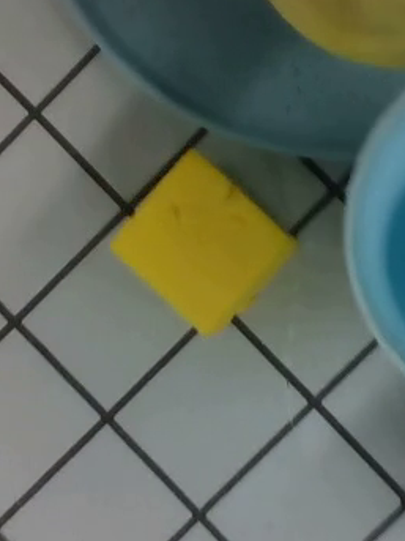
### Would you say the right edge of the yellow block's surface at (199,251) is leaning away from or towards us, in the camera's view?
towards

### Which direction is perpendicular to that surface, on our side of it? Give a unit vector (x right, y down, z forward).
(-0.21, -0.01, -0.98)

